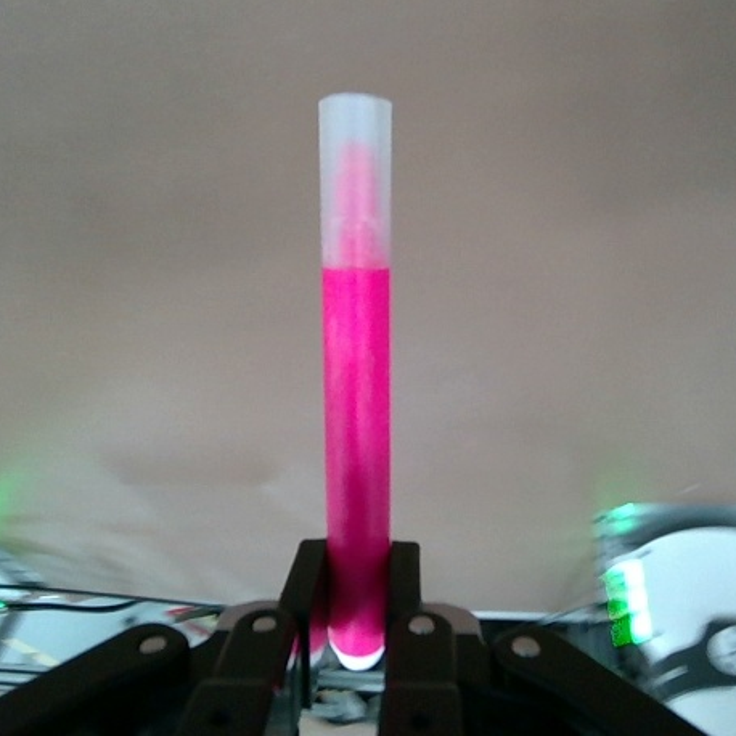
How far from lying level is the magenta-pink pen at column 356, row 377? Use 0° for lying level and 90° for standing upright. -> 35°
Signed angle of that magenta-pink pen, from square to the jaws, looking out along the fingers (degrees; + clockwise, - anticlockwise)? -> 0
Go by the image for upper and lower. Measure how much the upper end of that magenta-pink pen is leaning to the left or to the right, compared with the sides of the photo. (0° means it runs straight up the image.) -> left by 1°
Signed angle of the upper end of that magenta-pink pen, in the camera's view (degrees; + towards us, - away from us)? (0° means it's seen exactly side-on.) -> 15
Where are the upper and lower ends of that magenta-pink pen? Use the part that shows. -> column 351, row 94 and column 362, row 669
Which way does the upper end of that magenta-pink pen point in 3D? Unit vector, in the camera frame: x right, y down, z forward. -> (-0.02, -0.98, -0.21)
